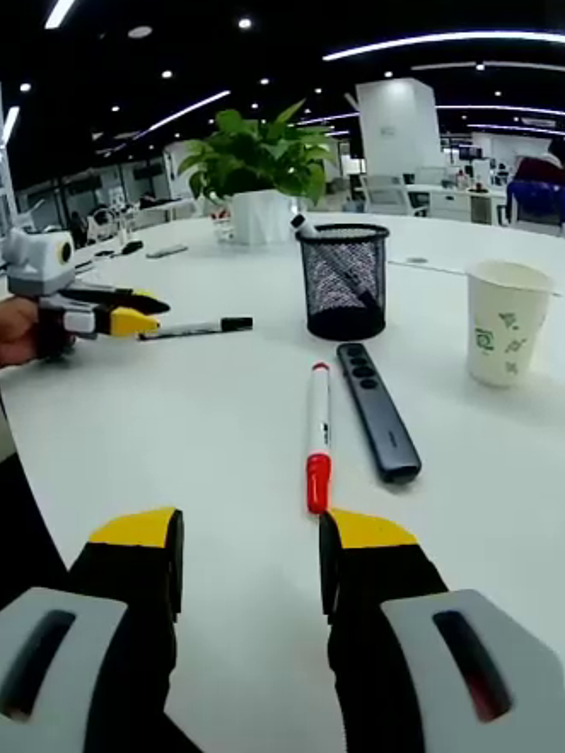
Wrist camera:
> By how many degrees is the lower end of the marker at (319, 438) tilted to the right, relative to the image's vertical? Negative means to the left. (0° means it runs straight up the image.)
-1
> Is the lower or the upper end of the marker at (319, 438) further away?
Upper
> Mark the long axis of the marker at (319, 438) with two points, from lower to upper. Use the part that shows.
(316, 513) and (319, 362)
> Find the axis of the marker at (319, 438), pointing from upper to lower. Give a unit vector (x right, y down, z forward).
[-0.08, 0.53, -0.84]
